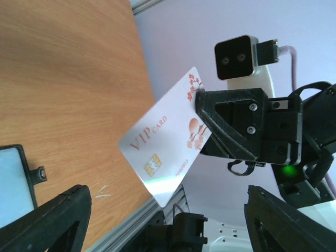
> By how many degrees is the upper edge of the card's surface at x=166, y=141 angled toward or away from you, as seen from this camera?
away from me by 1°
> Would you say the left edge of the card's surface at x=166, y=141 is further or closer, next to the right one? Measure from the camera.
closer
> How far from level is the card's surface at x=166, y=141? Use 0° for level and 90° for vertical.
21°
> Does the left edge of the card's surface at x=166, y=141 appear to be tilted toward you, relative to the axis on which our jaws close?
yes
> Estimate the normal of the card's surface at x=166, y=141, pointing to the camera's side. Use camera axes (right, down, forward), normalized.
[0.76, -0.06, -0.65]
